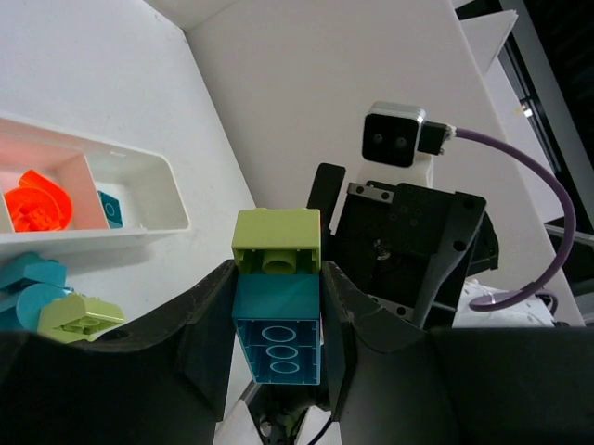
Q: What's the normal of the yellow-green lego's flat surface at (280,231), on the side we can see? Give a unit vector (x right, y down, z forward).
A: (-0.03, -0.68, -0.73)
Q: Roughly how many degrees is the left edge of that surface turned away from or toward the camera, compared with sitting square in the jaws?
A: 1° away.
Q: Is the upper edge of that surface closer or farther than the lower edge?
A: Farther.
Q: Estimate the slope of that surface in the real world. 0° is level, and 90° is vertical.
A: 66°.
